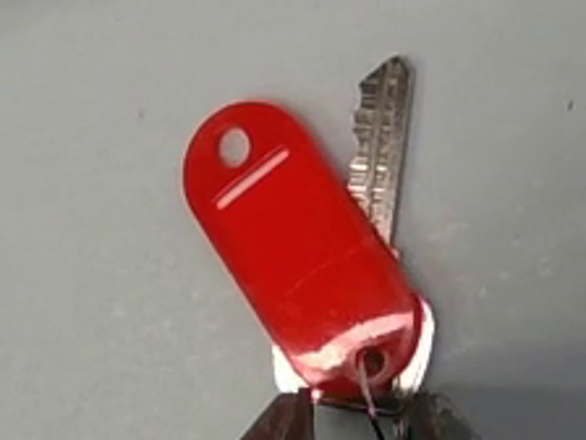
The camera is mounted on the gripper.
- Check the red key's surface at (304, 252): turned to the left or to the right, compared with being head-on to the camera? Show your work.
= Normal (right, down, forward): [-0.36, -0.10, -0.93]
Result: Left
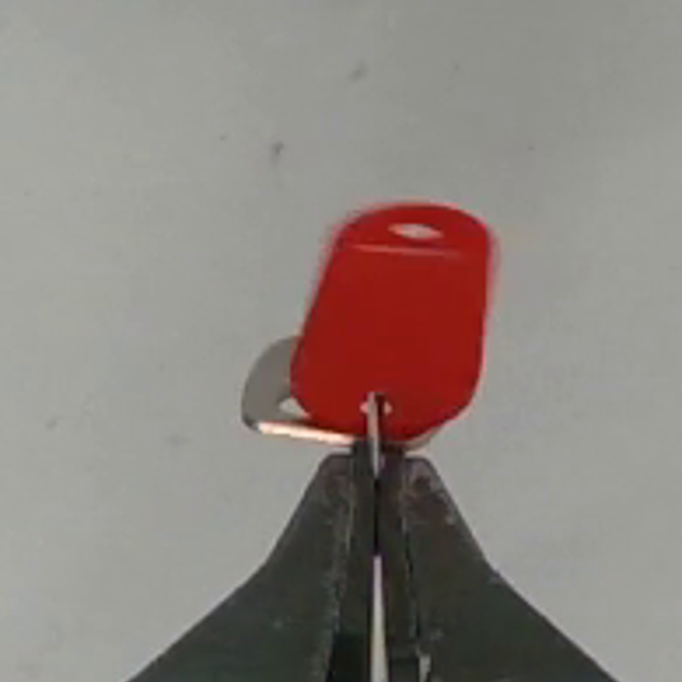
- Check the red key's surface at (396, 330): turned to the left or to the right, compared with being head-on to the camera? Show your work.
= Normal (right, down, forward): [0.13, -0.53, -0.84]
Result: Right
